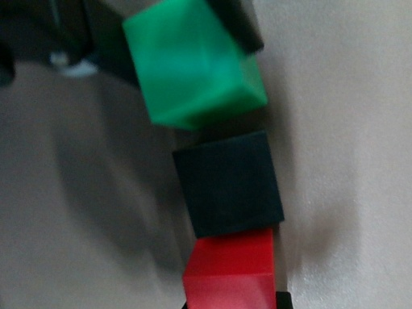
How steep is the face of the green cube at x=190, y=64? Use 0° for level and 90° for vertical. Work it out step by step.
Normal (right, down, forward): [-0.26, 0.06, -0.97]
Up: [-0.20, 0.09, -0.98]
Result: 4 degrees
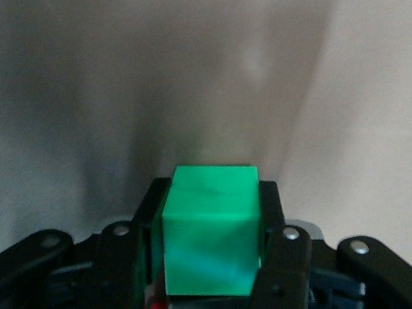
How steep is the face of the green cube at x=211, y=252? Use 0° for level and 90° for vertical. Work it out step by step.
Normal (right, down, forward): [-0.06, 0.40, -0.92]
Up: [0.08, 0.59, -0.80]
Result: 15 degrees
